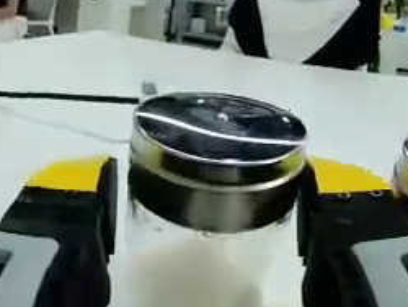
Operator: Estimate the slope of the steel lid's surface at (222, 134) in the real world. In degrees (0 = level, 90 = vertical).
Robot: 5°
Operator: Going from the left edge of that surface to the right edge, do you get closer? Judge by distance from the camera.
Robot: no
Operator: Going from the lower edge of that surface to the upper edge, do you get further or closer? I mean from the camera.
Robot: further
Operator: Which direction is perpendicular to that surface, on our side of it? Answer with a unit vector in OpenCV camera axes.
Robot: x=0.13, y=-0.84, z=-0.53
